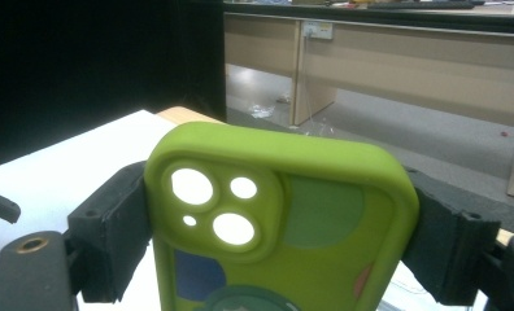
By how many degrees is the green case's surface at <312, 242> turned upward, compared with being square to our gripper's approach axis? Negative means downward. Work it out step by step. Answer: Normal (right, down, forward): [-0.07, 0.36, -0.93]
Fingers: [-0.07, -0.31, 0.95]
Result: -4
